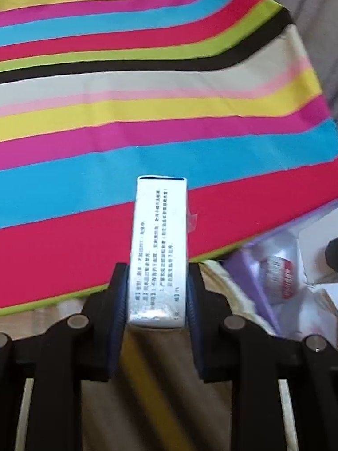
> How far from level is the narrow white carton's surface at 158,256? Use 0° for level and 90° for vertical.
13°
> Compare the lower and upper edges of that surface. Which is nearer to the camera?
lower
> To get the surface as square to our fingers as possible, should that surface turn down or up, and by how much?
turn it 44° down
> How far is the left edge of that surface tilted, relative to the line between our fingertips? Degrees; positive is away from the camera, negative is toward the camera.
-1
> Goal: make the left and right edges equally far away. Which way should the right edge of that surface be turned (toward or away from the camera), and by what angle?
turn it 2° toward the camera
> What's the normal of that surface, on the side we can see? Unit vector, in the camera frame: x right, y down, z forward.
x=0.07, y=-0.40, z=-0.91
